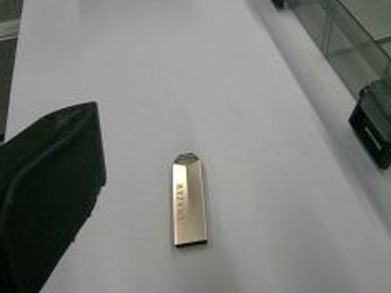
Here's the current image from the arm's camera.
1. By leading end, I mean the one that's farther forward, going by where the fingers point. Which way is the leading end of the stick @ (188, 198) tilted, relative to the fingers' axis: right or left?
left
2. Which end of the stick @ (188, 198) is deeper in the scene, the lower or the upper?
upper
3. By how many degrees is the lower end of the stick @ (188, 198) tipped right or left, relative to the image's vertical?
2° right
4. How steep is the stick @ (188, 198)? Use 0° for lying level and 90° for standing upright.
4°
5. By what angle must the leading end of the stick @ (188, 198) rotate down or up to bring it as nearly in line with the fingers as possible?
turn it 35° down
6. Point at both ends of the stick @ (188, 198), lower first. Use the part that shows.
(190, 245) and (186, 154)
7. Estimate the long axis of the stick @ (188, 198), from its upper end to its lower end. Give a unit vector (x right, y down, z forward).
(0.06, 0.88, -0.48)
